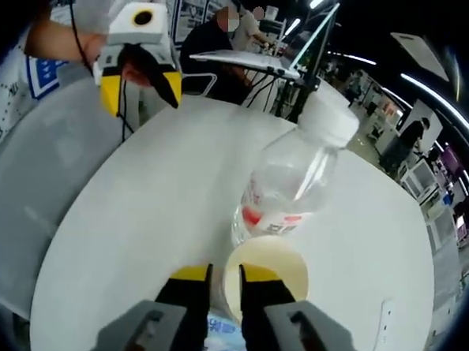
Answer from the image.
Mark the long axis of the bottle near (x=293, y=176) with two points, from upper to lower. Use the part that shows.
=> (x=344, y=101) and (x=234, y=246)
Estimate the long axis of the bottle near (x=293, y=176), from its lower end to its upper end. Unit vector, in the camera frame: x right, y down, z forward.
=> (0.35, -0.71, -0.61)
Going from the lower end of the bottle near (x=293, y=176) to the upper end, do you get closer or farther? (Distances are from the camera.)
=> closer
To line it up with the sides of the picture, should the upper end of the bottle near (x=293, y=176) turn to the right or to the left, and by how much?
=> turn it left by 37 degrees
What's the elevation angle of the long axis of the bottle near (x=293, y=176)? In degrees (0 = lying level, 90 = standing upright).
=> 79 degrees
